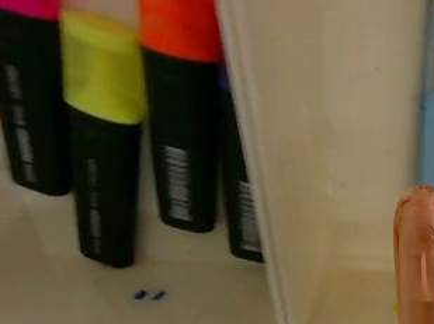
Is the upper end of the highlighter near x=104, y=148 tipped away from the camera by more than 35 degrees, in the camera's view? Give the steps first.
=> Ends: upper x=99, y=14; lower x=108, y=267
Axis, lower to upper (right, down, forward): (0.13, -0.89, -0.43)
Result: no
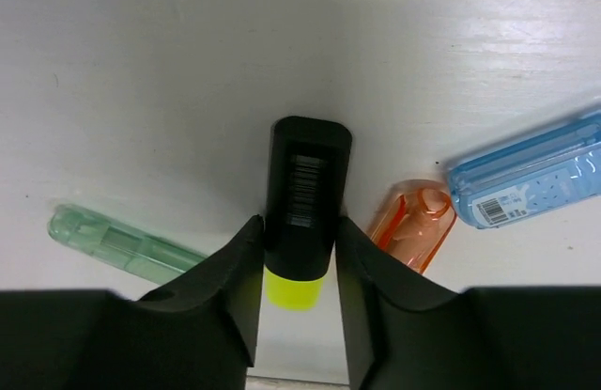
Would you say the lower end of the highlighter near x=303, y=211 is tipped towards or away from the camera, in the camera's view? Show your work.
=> Ends: lower x=290, y=309; upper x=315, y=119
Axis, upper to lower (right, down, forward): (-0.09, 0.74, 0.67)
Result: away
